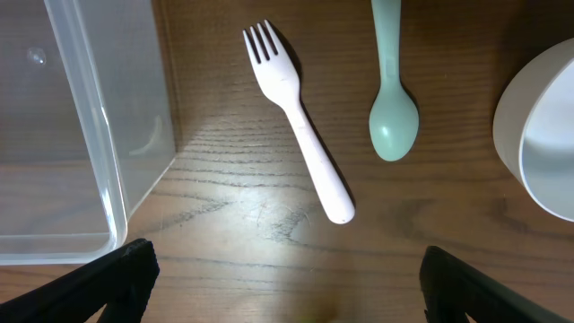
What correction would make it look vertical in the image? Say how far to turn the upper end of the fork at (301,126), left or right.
turn it right by 25 degrees

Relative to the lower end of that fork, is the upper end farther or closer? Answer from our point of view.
closer

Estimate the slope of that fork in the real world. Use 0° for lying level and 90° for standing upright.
2 degrees

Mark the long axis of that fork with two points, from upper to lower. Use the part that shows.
(253,25) and (346,222)

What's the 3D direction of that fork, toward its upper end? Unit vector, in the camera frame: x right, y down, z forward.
(-0.42, -0.83, -0.37)

